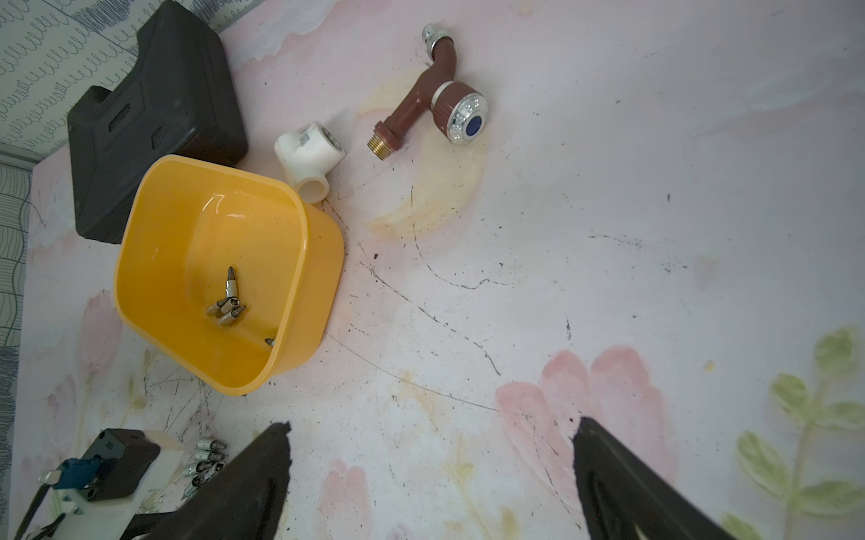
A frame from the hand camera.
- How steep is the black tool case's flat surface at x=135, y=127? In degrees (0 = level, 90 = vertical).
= 1°
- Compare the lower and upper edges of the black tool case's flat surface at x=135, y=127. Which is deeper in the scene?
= the upper edge
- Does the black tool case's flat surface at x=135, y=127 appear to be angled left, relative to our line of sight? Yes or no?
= yes
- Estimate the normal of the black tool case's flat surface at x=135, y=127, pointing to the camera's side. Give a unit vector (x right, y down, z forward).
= (-0.35, -0.09, -0.93)
